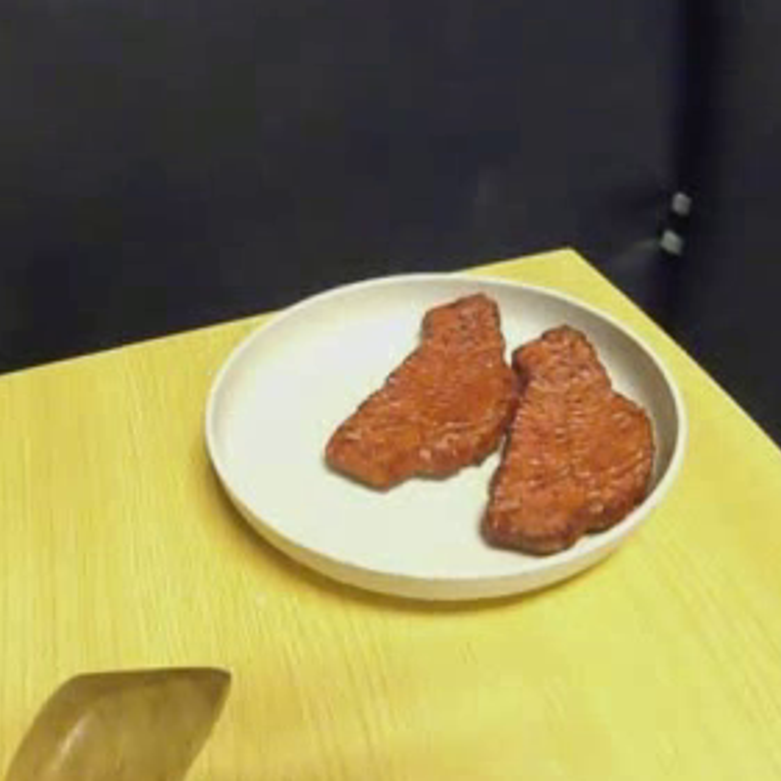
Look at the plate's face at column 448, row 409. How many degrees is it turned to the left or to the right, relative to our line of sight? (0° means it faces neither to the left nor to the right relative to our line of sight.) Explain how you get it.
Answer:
Normal (right, down, forward): [-0.20, -0.72, -0.66]
Result: 13 deg left
